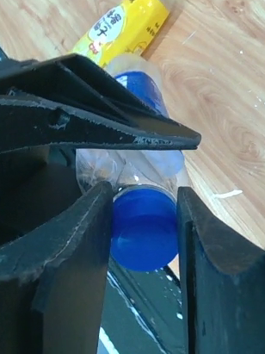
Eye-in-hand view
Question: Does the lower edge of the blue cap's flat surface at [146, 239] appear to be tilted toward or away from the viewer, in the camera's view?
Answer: away

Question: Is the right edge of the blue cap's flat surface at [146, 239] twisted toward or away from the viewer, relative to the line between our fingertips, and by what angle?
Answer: away by 6 degrees

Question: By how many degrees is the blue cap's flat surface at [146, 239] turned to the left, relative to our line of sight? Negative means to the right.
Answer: -5

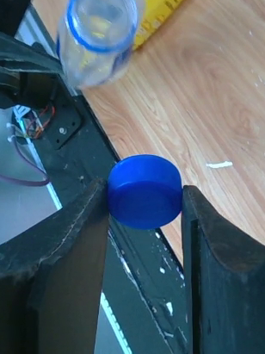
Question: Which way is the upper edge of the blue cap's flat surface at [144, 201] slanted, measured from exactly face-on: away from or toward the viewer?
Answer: toward

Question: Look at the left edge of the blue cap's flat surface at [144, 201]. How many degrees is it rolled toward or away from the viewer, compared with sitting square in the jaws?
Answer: toward by 1 degree

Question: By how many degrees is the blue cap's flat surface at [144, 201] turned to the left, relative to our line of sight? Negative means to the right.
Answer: 2

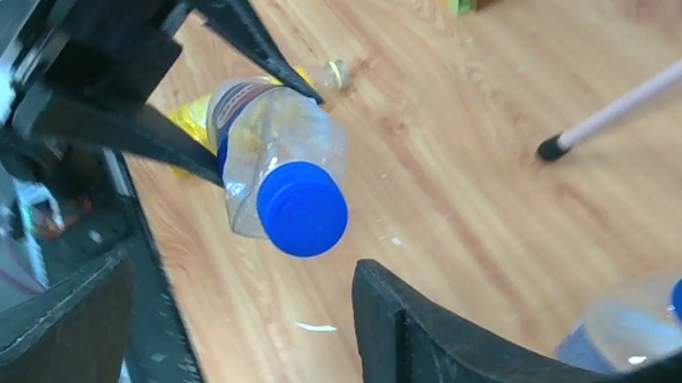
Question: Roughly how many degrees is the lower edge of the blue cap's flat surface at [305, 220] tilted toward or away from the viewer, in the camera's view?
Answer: away by 16 degrees

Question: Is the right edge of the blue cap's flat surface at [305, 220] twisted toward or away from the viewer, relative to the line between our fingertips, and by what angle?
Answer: away by 6 degrees

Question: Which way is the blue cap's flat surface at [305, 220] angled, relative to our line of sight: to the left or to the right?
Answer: right

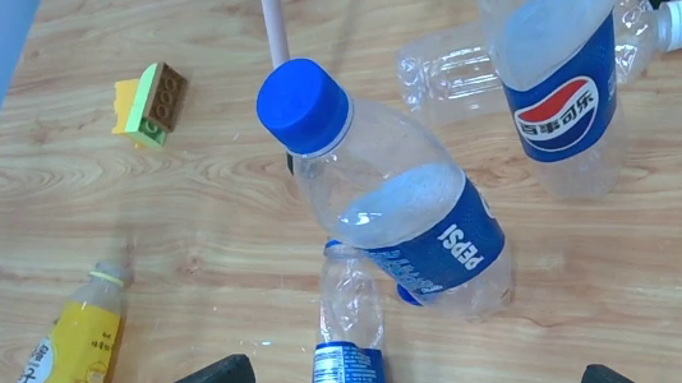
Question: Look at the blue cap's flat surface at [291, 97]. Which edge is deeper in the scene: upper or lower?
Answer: upper

